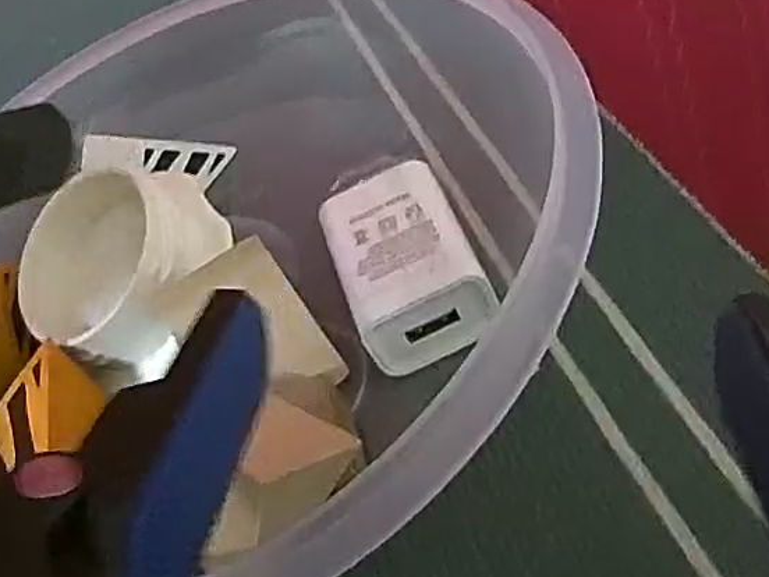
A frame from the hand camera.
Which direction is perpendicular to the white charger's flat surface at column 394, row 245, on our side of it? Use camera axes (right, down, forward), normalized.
x=-0.33, y=-0.57, z=-0.75
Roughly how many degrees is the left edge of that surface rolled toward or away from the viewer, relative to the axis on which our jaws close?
15° away
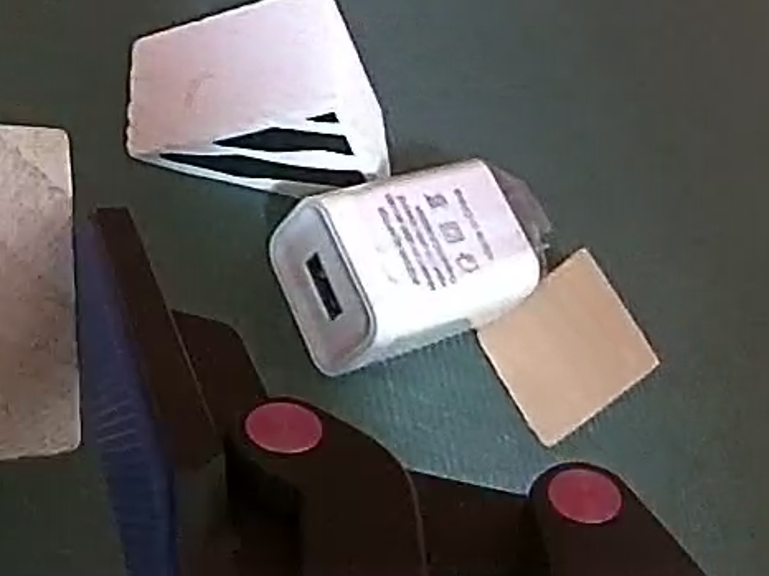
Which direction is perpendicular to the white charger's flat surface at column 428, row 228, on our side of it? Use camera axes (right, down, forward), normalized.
x=0.51, y=-0.43, z=-0.74
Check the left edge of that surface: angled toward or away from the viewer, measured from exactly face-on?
toward
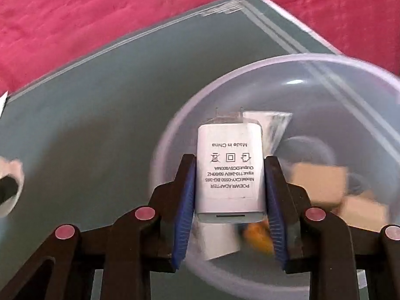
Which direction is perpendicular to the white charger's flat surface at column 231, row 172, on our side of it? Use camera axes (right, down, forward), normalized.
x=-0.13, y=-0.36, z=-0.92
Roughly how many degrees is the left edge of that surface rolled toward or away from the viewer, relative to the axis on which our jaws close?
2° away
